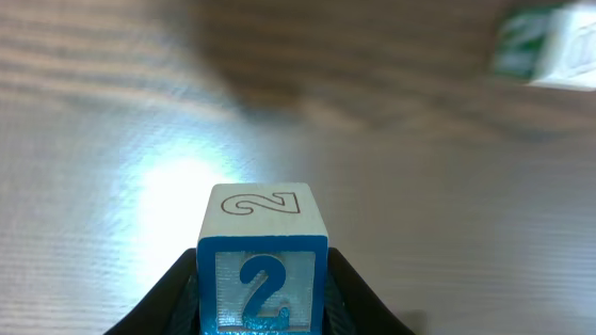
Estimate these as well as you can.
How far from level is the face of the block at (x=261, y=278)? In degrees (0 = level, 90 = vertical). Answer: 1 degree.
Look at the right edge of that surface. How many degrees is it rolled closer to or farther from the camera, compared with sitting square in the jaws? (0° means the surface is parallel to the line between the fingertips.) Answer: Farther from the camera by 4 degrees.
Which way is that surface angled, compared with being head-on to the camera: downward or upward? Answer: Downward.
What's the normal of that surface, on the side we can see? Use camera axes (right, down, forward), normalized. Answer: (0.17, 0.32, -0.93)
